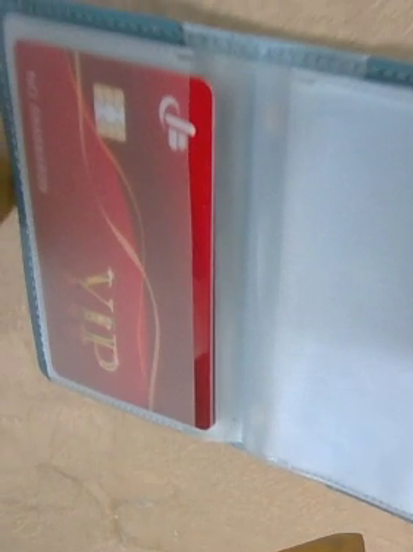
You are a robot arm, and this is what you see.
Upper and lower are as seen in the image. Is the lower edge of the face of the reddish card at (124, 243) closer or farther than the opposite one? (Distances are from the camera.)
farther
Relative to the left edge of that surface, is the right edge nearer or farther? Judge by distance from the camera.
nearer
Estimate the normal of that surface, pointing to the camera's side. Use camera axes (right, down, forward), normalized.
(-0.65, 0.23, -0.72)
